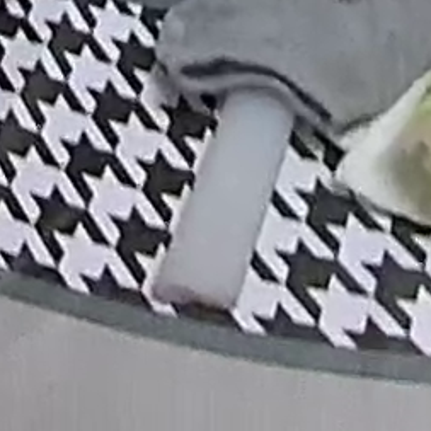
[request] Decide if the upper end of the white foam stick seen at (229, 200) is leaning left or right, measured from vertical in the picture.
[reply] right
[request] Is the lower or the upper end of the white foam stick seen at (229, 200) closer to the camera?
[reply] lower
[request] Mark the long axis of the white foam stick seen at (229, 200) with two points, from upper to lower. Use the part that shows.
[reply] (266, 88) and (188, 310)
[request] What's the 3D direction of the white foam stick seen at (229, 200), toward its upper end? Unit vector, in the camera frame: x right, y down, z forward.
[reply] x=0.26, y=-0.86, z=0.43
